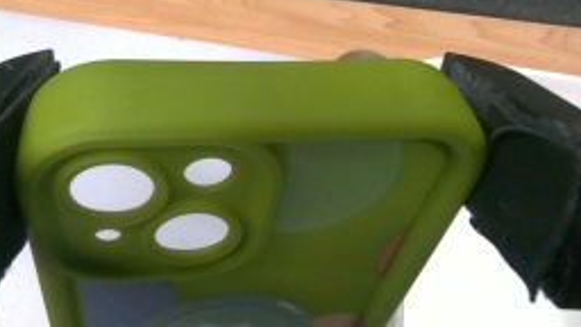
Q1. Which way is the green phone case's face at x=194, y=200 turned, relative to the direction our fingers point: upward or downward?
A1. down

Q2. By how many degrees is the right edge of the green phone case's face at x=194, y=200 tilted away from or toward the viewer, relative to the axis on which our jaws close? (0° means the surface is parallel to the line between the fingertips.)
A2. away by 5°

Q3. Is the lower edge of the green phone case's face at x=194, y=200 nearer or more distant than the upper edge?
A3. more distant

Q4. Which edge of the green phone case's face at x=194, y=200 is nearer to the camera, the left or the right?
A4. left

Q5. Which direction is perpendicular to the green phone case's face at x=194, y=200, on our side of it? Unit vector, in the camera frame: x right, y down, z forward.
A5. x=0.24, y=0.74, z=-0.63

